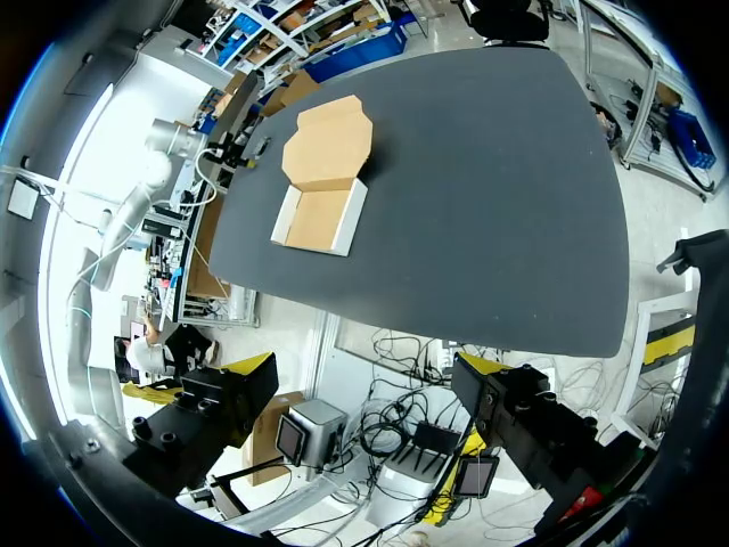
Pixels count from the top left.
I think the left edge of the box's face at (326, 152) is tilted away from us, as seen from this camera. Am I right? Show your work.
Normal (right, down, forward): [-0.58, 0.18, -0.79]
Result: yes
